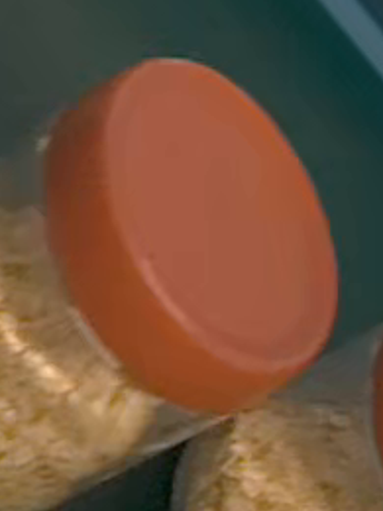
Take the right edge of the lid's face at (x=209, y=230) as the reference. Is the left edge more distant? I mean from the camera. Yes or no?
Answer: No
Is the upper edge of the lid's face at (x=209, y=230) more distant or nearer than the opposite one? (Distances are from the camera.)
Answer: More distant
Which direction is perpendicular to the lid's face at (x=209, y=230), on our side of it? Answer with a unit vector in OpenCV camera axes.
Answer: [0.70, -0.35, -0.62]
